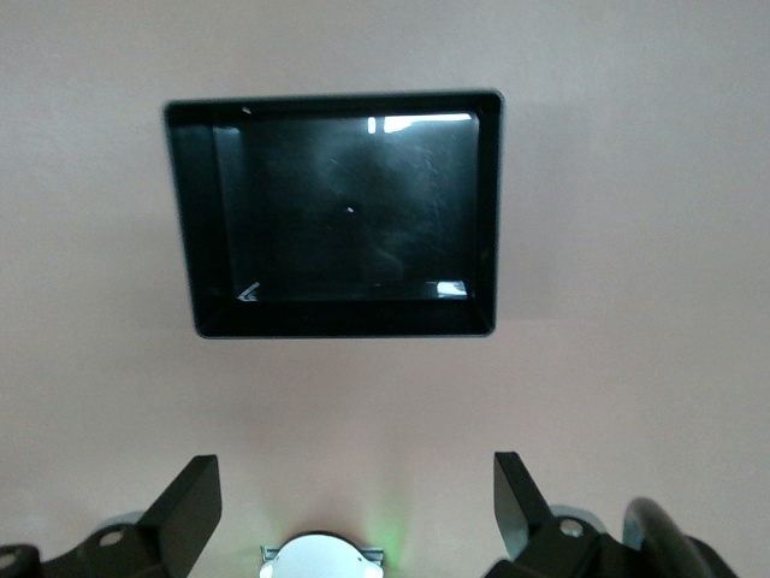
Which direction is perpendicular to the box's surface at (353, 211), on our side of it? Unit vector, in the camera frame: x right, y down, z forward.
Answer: [-0.06, 0.30, -0.95]
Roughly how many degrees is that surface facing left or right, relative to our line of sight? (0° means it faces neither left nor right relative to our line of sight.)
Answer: 7 degrees left
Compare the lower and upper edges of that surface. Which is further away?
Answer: the lower edge
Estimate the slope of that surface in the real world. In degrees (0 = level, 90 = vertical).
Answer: 1 degree
